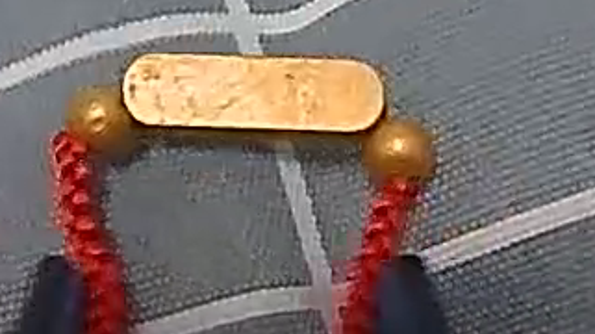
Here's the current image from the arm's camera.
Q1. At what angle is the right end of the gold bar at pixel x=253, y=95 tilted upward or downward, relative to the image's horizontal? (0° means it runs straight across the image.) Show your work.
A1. Ends: right x=384, y=100; left x=122, y=89
Result: Downward by 2°

